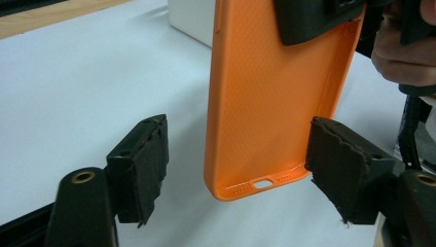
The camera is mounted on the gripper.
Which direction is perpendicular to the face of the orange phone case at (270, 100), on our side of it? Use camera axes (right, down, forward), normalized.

[0.39, 0.43, -0.81]

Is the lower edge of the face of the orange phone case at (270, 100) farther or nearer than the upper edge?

Farther.

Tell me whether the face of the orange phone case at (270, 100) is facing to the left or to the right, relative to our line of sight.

To the right.

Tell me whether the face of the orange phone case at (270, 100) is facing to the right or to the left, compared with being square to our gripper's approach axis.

To the right.

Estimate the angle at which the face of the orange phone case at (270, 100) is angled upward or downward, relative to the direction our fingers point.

11° downward.

